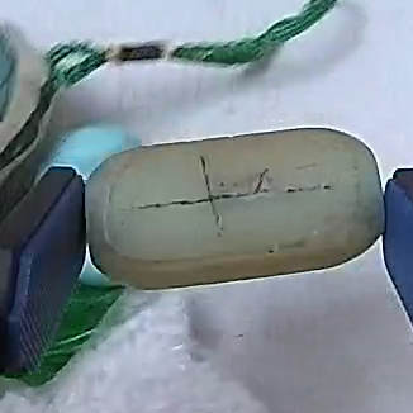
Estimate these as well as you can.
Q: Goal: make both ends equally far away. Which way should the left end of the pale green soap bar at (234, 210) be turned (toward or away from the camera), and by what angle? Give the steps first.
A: Ends: left (86, 229); right (382, 188)
Axis, right to left (right, down, forward): [-0.99, 0.13, -0.10]
Result: Turn it 8 degrees away from the camera.
